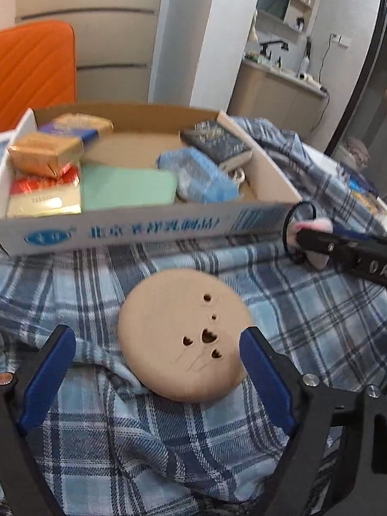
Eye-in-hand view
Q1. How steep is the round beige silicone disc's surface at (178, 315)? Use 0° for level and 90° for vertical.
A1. 5°

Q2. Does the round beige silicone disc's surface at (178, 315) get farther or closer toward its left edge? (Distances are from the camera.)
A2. closer

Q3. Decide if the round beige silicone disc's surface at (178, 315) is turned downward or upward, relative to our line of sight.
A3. upward

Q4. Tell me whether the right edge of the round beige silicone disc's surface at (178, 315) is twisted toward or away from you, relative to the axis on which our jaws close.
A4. away from me

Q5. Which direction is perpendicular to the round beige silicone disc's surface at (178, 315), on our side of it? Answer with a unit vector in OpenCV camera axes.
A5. (0.29, -0.64, -0.71)

